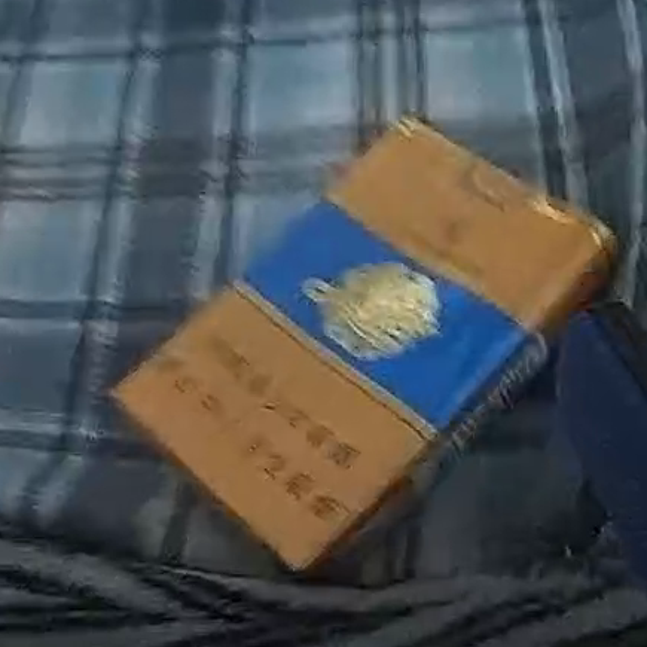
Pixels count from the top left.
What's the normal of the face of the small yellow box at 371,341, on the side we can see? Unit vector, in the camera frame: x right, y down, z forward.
(-0.19, -0.51, -0.84)
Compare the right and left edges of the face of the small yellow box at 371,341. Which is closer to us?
the right edge
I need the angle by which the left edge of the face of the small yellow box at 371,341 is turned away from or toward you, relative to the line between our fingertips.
away from me by 15 degrees
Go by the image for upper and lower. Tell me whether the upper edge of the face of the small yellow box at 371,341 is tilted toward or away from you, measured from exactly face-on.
away from me
